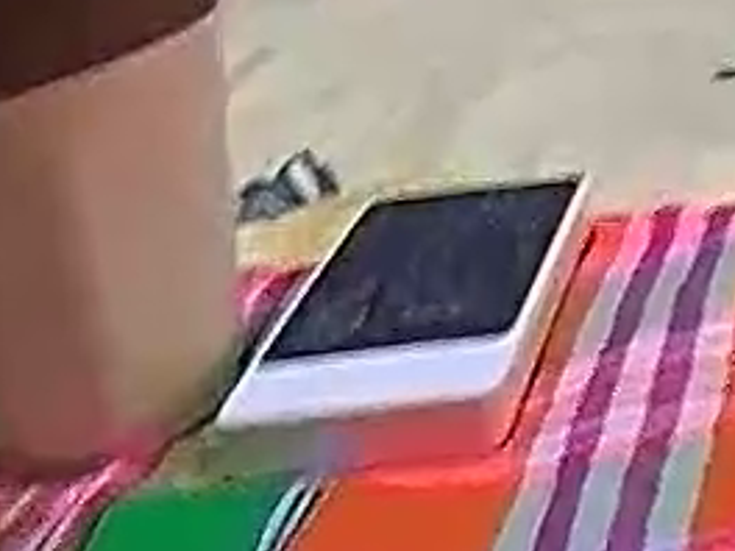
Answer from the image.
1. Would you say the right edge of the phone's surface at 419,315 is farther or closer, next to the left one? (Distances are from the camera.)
Closer
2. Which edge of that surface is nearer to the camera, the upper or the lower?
Lower
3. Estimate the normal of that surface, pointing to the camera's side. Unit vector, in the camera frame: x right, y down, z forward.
x=-0.17, y=-0.92, z=-0.35
